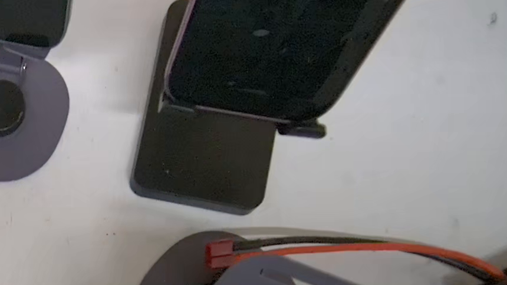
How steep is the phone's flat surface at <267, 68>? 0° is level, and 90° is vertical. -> 57 degrees
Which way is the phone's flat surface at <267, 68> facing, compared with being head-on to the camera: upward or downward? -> down
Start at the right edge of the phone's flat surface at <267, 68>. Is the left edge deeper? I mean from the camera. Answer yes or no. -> no
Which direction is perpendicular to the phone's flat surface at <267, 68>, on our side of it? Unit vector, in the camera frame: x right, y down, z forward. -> x=0.17, y=0.43, z=-0.89
